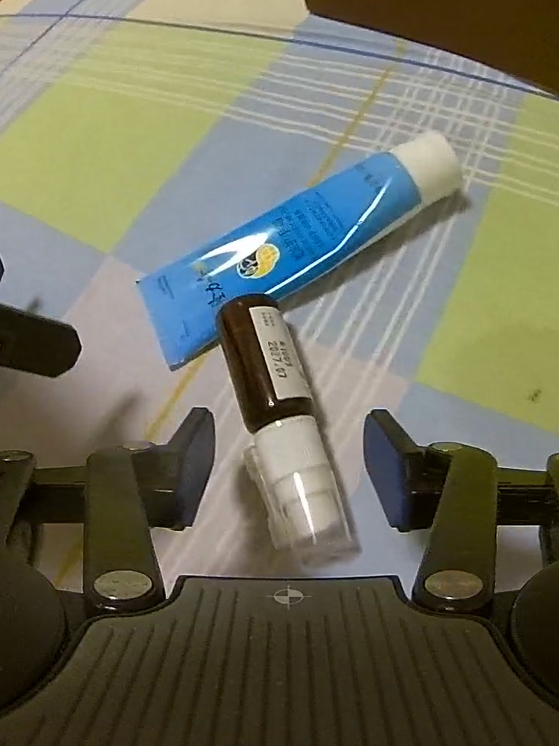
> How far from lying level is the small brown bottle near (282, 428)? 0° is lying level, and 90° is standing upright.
8 degrees
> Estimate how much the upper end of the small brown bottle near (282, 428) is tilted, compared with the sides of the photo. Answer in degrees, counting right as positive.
-17
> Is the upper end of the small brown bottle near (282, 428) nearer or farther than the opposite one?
farther
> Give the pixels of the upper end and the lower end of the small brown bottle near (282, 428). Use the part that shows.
(244, 296) and (323, 559)
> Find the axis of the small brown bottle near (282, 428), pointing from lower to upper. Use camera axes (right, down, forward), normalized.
(-0.28, -0.91, 0.31)
